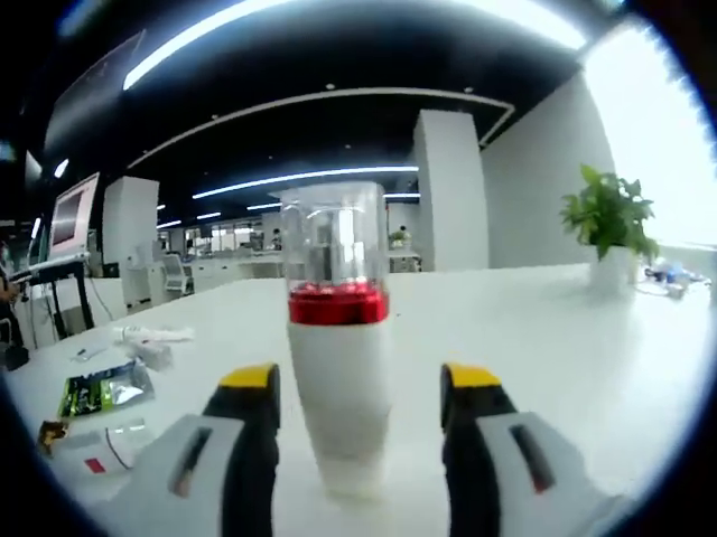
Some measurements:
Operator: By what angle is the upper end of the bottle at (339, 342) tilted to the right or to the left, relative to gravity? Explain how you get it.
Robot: Ends: upper (331, 183); lower (355, 497)
Axis, lower to upper (right, down, forward): x=-0.05, y=-1.00, z=-0.02
Up: x=-0.05, y=-0.99, z=-0.11
Result: 0 degrees.
